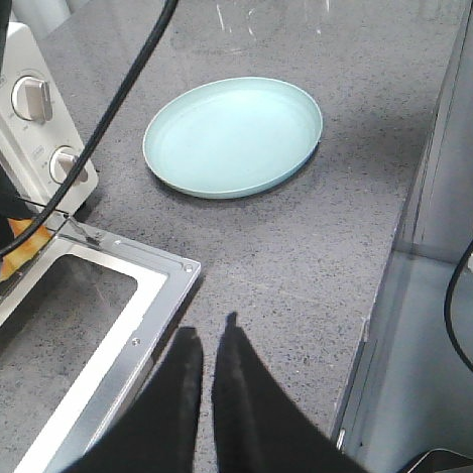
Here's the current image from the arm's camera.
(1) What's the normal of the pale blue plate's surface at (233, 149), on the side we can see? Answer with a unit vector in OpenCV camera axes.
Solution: (-0.14, -0.62, -0.77)
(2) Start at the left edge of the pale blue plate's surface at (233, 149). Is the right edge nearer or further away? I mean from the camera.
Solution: Nearer
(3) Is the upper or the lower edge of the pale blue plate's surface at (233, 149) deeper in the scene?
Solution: The upper edge
